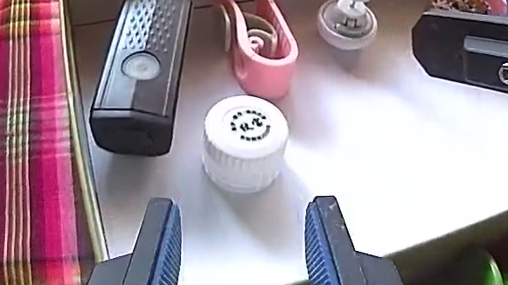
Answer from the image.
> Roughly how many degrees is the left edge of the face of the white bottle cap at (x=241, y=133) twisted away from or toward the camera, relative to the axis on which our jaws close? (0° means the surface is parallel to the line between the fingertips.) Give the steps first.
Normal (right, down, forward): x=0.12, y=-0.62, z=-0.78
Line between the fingertips: x=1.00, y=0.00, z=0.04
Result: 5° toward the camera
